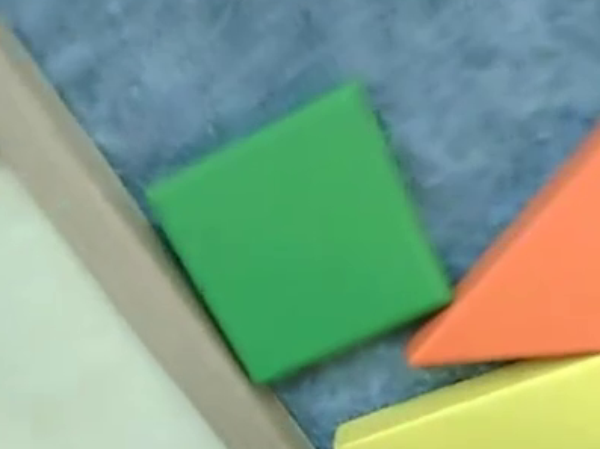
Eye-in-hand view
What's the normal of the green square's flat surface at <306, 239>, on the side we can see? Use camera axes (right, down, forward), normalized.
[-0.11, 0.25, -0.96]
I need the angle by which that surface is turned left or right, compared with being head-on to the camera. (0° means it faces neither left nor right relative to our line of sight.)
Left by 6°
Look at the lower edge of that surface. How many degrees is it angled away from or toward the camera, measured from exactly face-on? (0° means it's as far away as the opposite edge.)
Away from the camera by 16°
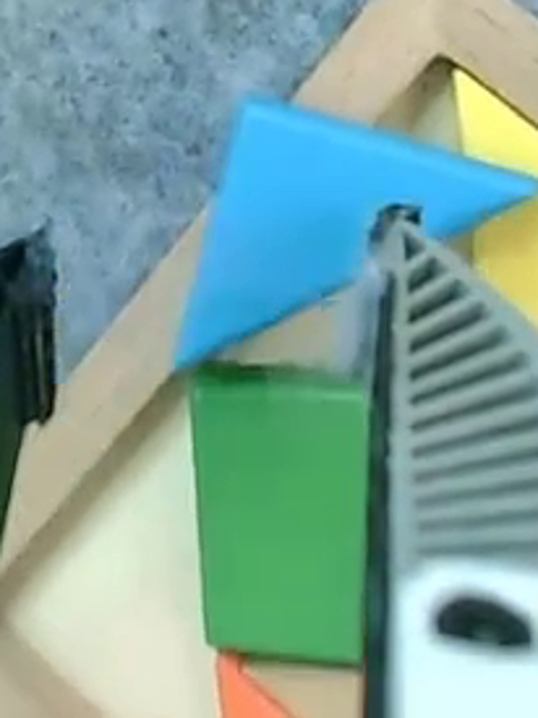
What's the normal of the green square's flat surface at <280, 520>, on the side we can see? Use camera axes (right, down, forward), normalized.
[-0.17, 0.31, -0.93]
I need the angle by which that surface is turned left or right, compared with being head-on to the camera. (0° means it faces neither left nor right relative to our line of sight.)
Left by 11°
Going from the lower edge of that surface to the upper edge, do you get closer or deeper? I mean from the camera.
Closer
